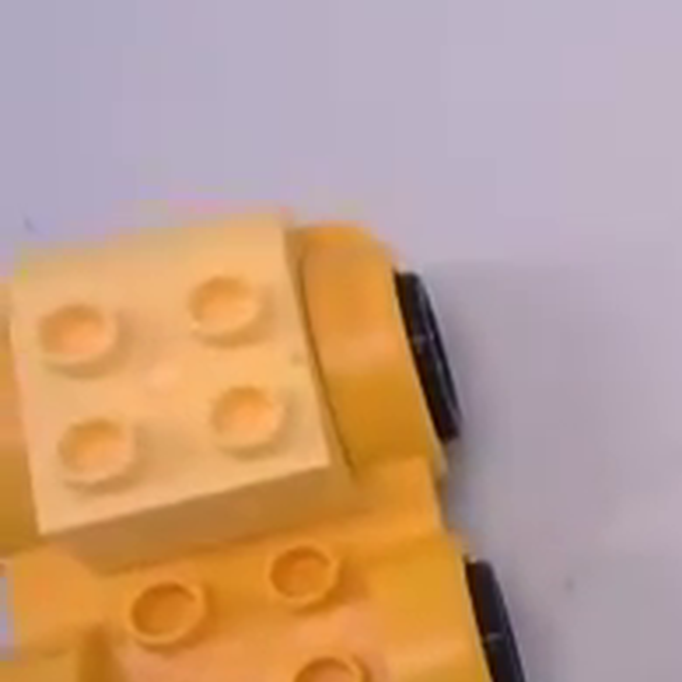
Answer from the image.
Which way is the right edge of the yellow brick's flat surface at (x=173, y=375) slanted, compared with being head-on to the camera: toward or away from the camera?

toward

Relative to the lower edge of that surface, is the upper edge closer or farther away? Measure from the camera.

farther away

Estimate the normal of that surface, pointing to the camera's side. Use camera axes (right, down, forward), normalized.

[-0.15, -0.38, -0.91]

